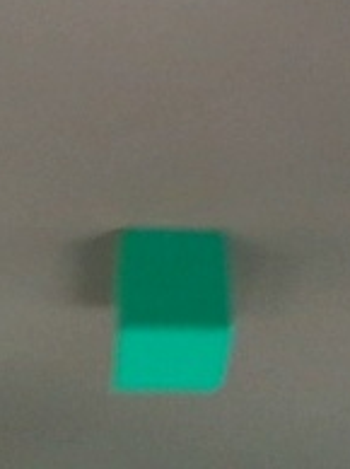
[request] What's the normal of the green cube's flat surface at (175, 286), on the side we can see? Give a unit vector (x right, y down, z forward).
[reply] [0.06, -0.59, -0.81]
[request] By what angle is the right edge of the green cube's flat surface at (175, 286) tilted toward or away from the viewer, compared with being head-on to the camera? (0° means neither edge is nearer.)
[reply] 4 deg away from the viewer
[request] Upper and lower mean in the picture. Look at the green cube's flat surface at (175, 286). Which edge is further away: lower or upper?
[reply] the upper edge
